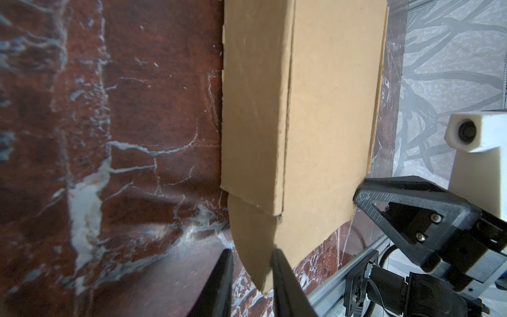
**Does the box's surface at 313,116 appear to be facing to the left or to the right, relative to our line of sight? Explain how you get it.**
Normal (right, down, forward): (0.68, 0.14, -0.72)
Result: Right

